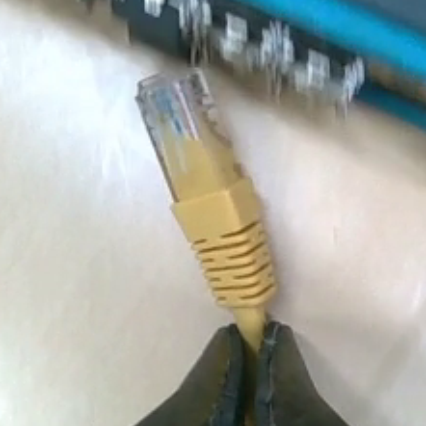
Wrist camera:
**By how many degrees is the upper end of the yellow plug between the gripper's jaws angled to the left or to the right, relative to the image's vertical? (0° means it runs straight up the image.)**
20° left

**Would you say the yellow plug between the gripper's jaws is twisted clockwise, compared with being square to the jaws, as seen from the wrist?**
no

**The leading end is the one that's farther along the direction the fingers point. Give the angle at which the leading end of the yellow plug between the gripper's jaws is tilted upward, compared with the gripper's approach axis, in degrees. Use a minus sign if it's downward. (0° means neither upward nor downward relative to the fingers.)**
51

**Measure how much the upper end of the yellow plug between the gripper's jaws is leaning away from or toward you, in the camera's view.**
6° toward

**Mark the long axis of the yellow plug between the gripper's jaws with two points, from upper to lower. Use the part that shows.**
(x=167, y=71) and (x=266, y=346)

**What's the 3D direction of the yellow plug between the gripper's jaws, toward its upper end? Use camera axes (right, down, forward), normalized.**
x=-0.33, y=-0.94, z=-0.11

